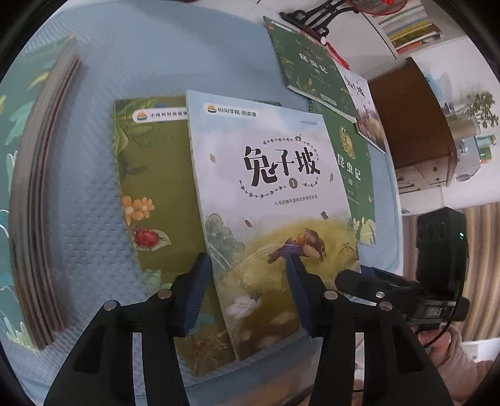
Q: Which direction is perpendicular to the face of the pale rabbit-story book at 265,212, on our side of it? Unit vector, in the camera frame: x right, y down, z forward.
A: (0.48, -0.15, -0.86)
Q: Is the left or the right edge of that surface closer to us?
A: the left edge
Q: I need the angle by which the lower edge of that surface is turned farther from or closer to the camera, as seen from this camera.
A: 7° closer to the camera
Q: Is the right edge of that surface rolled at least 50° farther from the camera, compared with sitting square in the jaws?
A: no
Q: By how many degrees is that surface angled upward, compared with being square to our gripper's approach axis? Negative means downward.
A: 24
